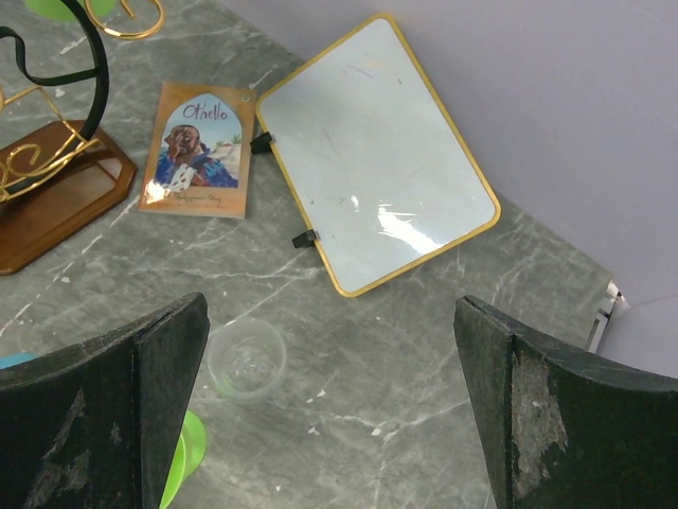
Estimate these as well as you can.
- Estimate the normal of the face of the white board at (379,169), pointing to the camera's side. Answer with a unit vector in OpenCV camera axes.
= [-0.36, -0.05, -0.93]
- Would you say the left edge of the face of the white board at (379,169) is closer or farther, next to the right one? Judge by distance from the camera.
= farther
